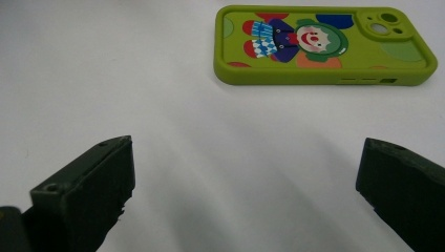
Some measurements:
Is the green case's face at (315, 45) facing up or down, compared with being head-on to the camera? up
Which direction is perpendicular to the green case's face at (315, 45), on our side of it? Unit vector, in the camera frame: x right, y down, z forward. x=0.00, y=-0.51, z=-0.86
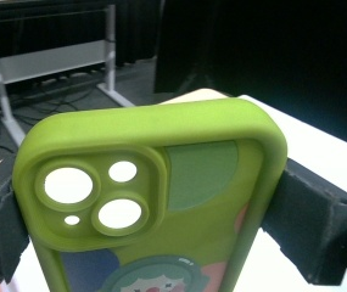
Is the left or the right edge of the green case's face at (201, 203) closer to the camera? left
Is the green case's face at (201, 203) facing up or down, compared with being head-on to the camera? down
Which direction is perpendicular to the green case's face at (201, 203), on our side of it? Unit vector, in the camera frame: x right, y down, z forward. x=0.27, y=0.52, z=-0.81
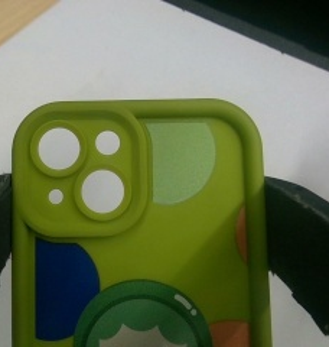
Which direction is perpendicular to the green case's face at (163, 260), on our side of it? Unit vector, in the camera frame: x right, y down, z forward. x=0.17, y=-0.11, z=-0.98
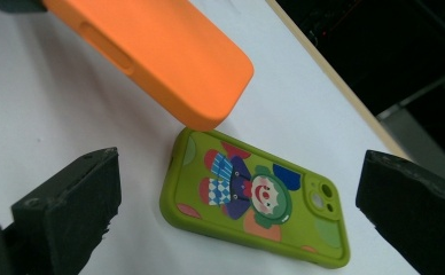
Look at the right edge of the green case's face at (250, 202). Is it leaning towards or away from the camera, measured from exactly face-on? away
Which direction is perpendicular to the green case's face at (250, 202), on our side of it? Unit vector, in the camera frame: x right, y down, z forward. x=0.49, y=-0.50, z=-0.71
